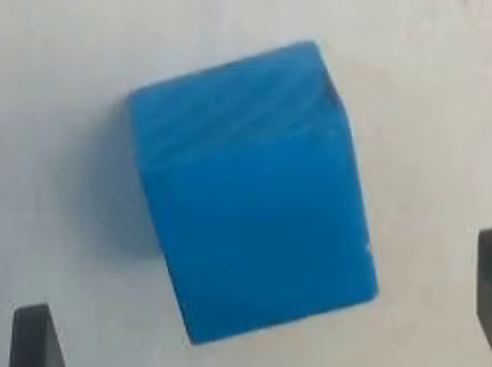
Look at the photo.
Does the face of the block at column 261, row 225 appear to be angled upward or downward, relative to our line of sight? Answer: Down.
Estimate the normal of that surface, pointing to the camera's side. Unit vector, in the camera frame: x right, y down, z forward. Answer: x=0.09, y=0.46, z=-0.88
